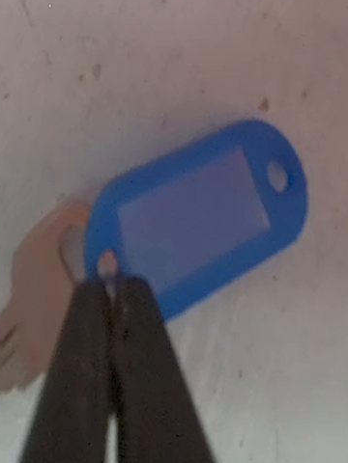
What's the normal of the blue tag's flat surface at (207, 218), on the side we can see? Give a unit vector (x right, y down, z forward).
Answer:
(0.37, 0.20, -0.91)
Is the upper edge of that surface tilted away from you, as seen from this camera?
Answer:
no
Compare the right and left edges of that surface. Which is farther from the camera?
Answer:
right
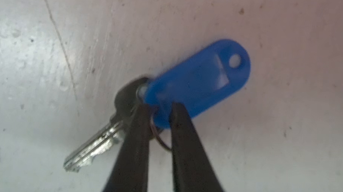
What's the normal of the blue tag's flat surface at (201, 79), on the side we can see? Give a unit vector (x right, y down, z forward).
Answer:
(0.17, 0.38, -0.91)
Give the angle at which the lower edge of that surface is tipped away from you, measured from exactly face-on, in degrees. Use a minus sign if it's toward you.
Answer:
20
